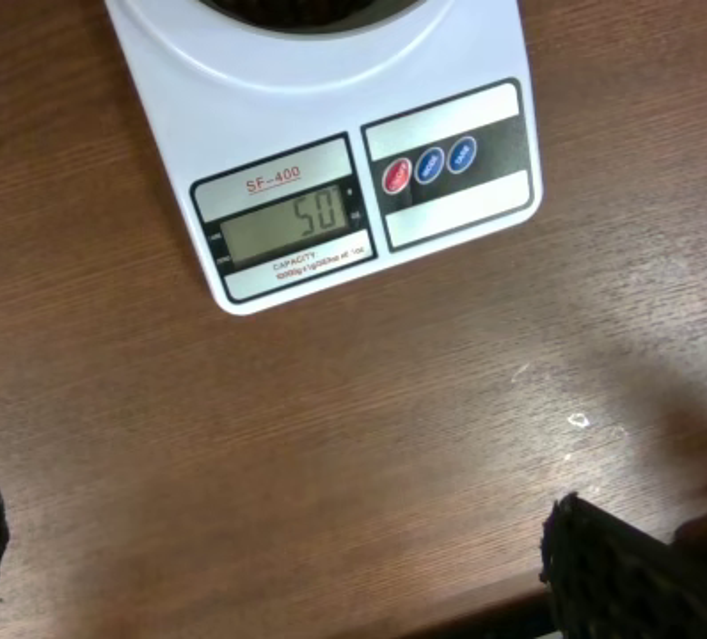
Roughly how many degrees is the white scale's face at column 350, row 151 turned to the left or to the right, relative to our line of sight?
to the right by 14°

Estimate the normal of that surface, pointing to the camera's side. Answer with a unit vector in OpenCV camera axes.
[0.24, 0.36, -0.90]

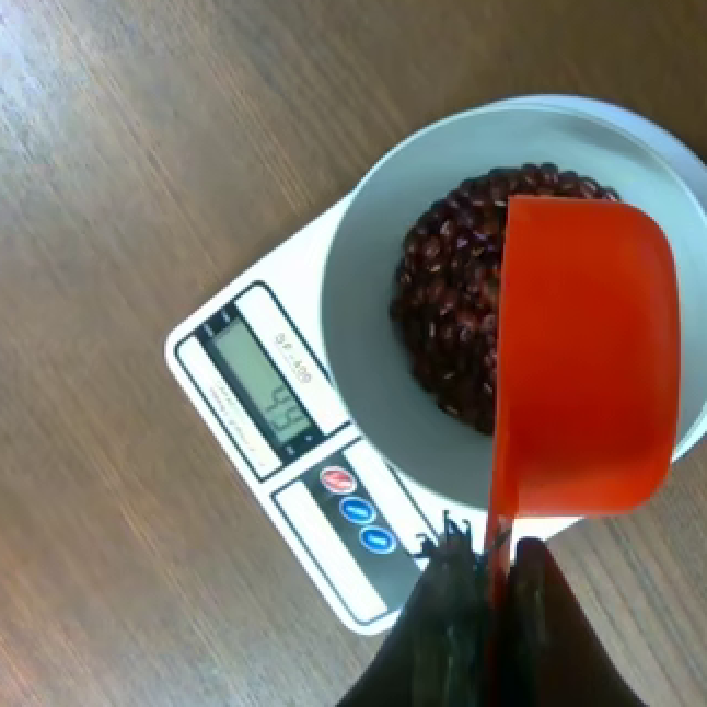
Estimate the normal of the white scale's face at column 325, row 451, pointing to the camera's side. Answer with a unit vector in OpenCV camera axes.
[-0.42, 0.21, -0.88]

